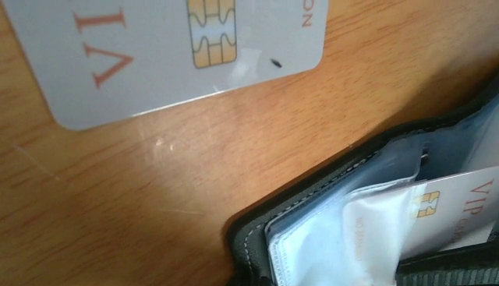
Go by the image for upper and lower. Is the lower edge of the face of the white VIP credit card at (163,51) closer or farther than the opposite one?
farther
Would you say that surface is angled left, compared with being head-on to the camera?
no
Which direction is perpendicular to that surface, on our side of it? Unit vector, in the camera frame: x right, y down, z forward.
x=0.55, y=0.38, z=-0.74
